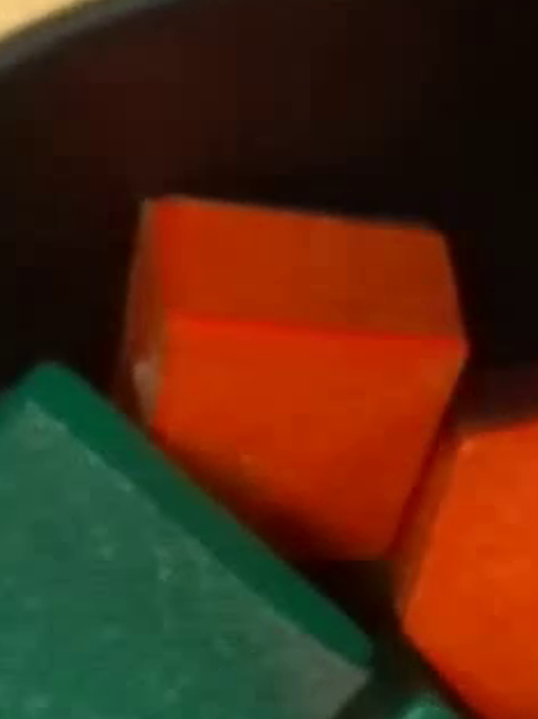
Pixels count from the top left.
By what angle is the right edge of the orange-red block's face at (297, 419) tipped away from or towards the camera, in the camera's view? 5 deg away from the camera.
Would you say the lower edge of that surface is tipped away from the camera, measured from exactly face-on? Yes.
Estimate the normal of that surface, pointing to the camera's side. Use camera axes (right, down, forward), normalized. [0.07, 0.46, -0.89]
